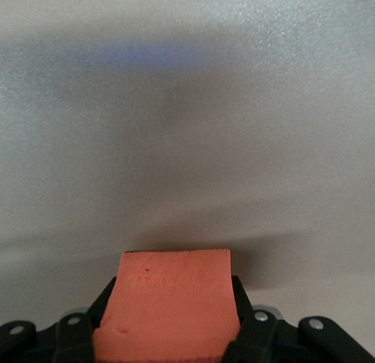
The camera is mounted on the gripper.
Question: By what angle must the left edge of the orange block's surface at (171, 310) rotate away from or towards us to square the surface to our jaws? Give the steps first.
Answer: Normal (right, down, forward): [-0.03, -0.89, -0.46]
Line between the fingertips: [1.00, -0.01, -0.02]
Result: Turn it towards us by 1 degree

